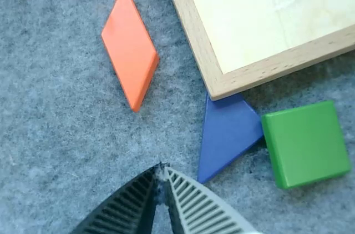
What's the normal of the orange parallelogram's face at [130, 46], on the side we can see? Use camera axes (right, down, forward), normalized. (-0.37, -0.17, -0.91)
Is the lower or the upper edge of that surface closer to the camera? the lower edge
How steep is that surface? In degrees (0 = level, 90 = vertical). 11 deg
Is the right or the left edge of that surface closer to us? the right edge
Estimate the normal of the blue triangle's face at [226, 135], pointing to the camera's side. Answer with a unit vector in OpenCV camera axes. (-0.22, -0.16, -0.96)
